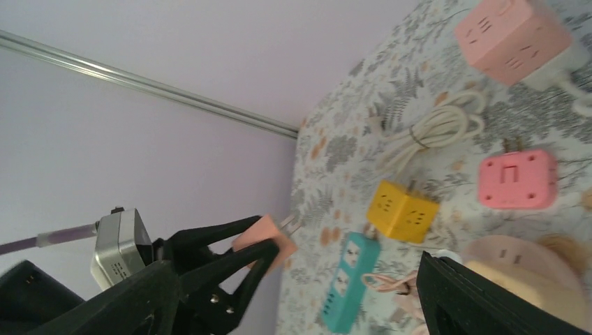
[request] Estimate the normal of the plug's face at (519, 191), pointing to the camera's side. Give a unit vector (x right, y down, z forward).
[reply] [-0.90, -0.25, -0.36]
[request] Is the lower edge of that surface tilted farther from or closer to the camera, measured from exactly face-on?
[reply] closer to the camera
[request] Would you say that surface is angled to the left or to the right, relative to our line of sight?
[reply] to the left
